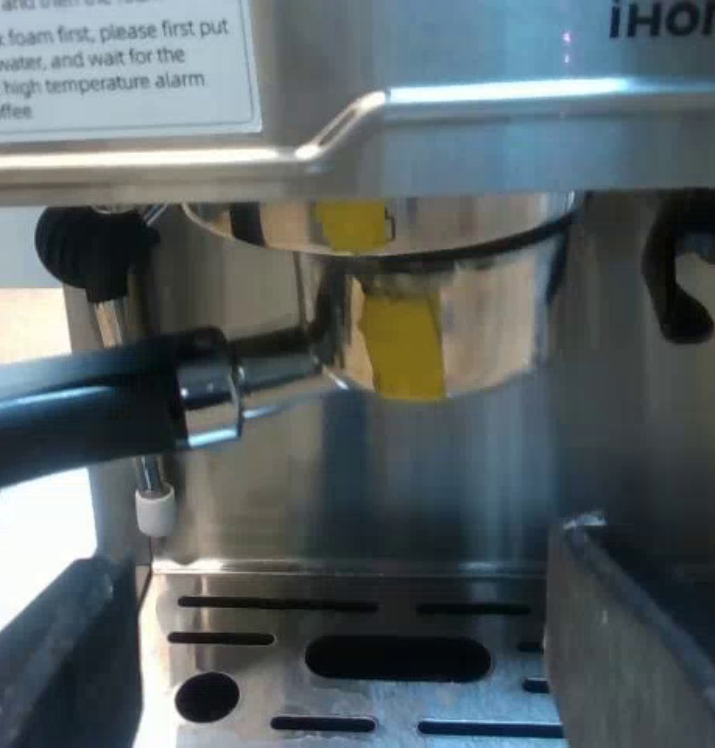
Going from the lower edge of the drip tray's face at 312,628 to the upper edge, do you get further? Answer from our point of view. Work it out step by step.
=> Normal (right, down, forward): x=-0.03, y=-0.87, z=-0.50
Result: Yes.
